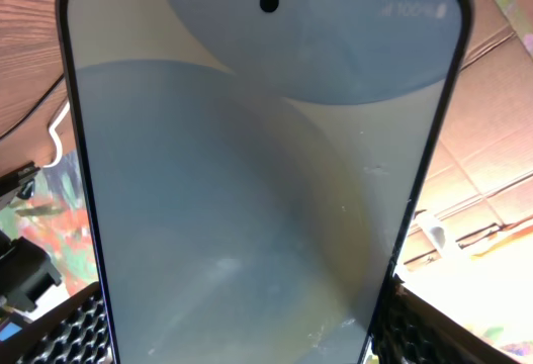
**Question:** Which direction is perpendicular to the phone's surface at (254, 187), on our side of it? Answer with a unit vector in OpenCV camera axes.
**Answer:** (0.06, 0.38, -0.92)

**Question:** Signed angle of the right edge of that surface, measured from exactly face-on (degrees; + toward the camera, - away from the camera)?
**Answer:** -1

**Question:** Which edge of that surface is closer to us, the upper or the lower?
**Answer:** Upper

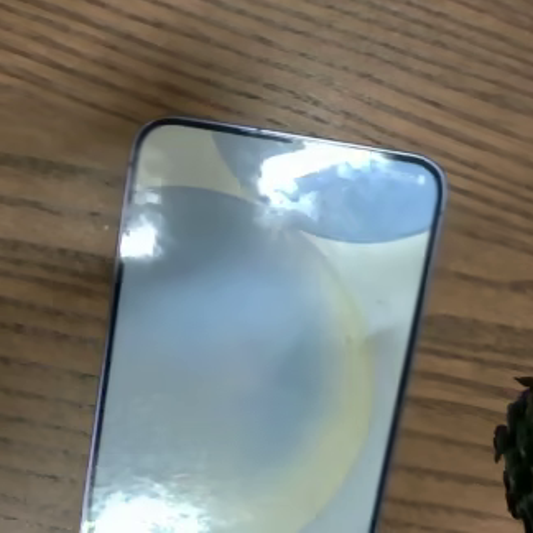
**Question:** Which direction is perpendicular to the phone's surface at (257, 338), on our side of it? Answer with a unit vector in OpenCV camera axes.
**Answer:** (0.14, 0.19, -0.97)

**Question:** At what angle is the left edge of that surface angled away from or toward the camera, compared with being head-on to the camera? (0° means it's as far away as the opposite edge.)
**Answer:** 7 degrees toward

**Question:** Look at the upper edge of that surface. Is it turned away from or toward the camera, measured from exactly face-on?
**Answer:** Toward

